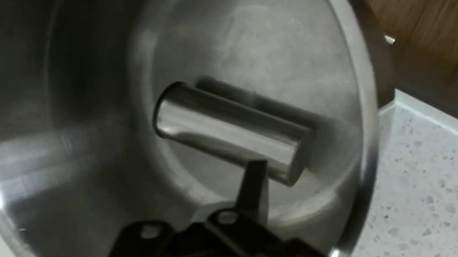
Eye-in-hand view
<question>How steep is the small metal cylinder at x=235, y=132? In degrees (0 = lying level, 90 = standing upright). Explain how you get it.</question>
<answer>Ends: right x=309, y=157; left x=156, y=106
Axis, left to right (right, down, forward): (0.87, 0.30, -0.39)
Up: (-0.47, 0.21, -0.86)
Result: 1°</answer>
